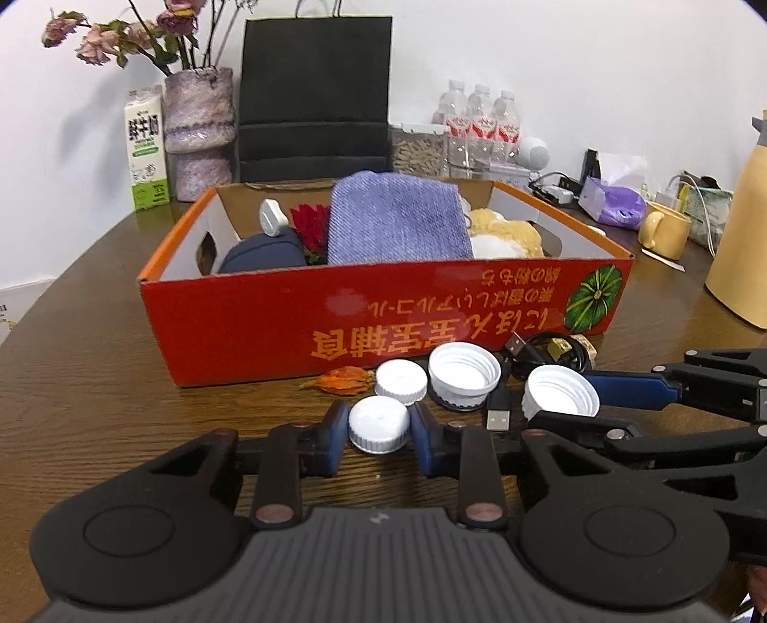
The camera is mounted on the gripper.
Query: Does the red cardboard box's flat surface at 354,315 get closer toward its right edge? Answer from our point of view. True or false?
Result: false
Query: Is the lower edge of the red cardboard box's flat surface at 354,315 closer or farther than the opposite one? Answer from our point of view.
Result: farther
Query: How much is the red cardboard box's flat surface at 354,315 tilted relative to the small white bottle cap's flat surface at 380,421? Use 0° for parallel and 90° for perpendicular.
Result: 89 degrees
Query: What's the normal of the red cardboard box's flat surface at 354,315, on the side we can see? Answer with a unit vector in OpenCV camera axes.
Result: [0.24, 0.57, -0.78]
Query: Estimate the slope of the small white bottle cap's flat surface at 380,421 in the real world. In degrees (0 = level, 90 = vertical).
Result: 4 degrees
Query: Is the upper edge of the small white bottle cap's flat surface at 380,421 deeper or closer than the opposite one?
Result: deeper
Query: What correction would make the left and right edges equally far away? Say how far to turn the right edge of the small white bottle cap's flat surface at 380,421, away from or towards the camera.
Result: turn it towards the camera by 3 degrees
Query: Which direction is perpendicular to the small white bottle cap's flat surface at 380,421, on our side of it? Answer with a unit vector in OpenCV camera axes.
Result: [0.05, -0.81, -0.59]
